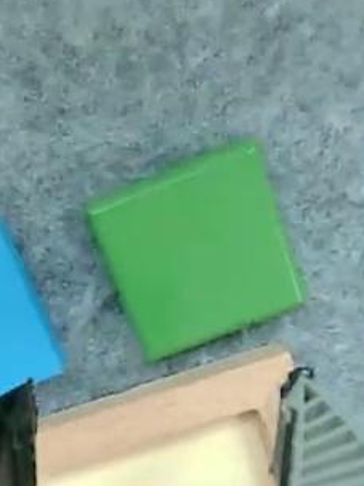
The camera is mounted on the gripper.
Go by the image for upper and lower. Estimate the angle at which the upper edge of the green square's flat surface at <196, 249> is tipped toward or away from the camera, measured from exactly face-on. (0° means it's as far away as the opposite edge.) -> 11° toward
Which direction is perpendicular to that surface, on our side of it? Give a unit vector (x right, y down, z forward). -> x=0.12, y=0.18, z=-0.98
